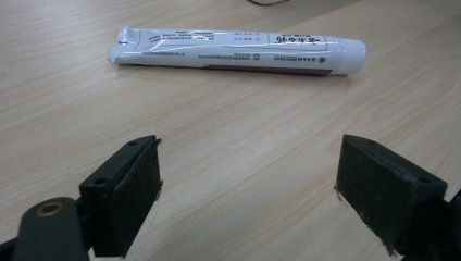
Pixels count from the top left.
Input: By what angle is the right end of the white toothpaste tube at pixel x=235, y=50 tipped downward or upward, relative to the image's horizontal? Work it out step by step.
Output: Ends: right x=364, y=59; left x=107, y=42
Result: down by 4°
